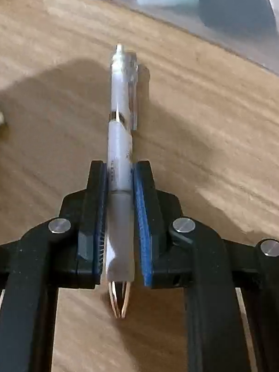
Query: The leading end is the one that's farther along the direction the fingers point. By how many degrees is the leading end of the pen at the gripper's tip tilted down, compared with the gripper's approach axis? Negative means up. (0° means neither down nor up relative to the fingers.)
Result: -37
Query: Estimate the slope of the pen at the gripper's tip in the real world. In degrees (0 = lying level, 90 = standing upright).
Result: 2 deg
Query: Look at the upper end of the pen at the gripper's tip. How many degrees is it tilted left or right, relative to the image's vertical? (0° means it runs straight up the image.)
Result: 1 deg right
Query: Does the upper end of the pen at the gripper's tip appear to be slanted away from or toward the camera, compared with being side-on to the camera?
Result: Away
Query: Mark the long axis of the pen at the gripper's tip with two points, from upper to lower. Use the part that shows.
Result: (122, 44) and (117, 317)
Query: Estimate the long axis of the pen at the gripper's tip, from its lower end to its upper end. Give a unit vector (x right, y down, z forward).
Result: x=-0.02, y=-0.93, z=0.36
